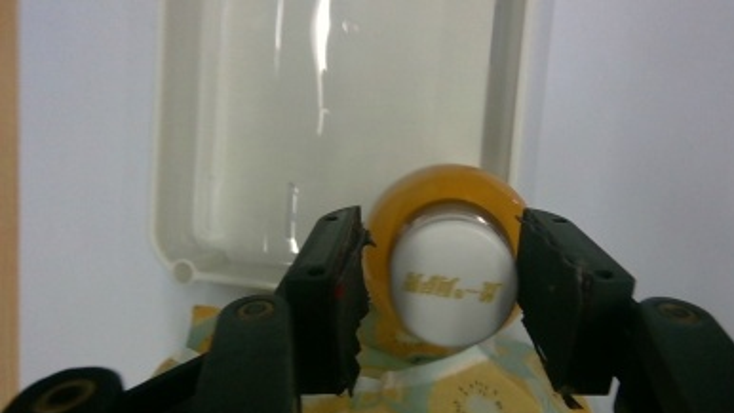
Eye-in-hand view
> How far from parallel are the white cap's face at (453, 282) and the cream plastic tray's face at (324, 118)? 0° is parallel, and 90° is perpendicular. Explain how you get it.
Normal (right, down, forward): x=-0.12, y=0.13, z=-0.98
Other normal: x=-0.19, y=0.03, z=-0.98
Result: 7°
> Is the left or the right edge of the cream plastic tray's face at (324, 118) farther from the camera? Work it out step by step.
Normal (right, down, forward): x=-0.19, y=0.03, z=-0.98
Result: left
